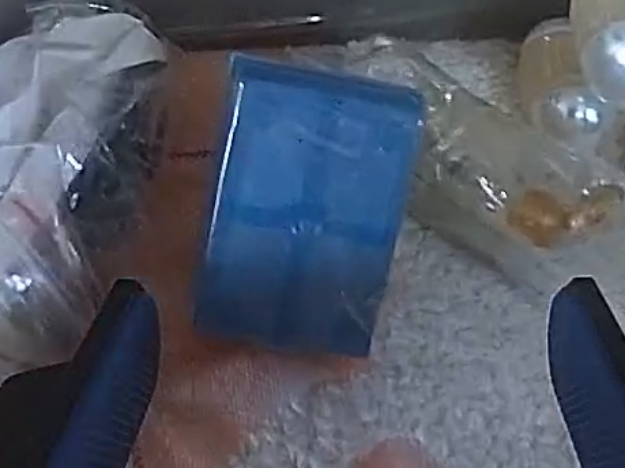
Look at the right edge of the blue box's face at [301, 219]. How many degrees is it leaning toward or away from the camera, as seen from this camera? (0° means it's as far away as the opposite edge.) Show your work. Normal (right, down, forward): x=0.06, y=0.29, z=-0.95
Result: 3 deg away from the camera
